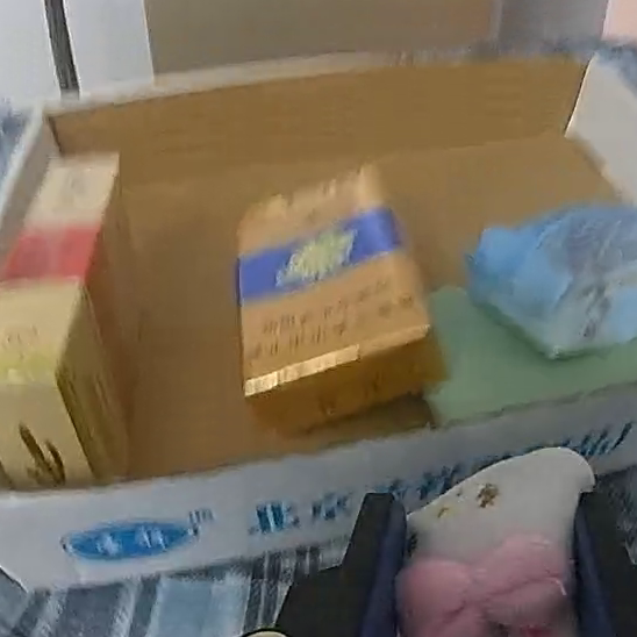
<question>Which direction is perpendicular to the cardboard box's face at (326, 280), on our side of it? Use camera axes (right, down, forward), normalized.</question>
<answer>x=-0.34, y=-0.70, z=-0.63</answer>
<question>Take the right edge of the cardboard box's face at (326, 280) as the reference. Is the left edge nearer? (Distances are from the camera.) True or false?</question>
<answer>false</answer>
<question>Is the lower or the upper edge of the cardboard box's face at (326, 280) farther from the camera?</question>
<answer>the upper edge</answer>
